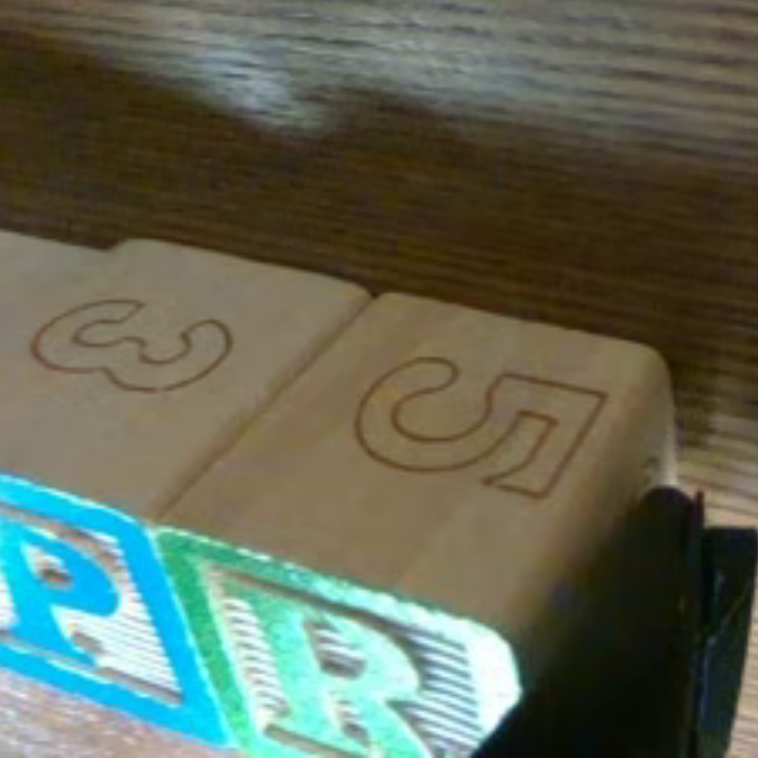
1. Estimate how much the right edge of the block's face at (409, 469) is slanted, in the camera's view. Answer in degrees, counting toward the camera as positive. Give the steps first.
Normal (right, down, forward): [-0.19, -0.72, -0.66]
Result: 14
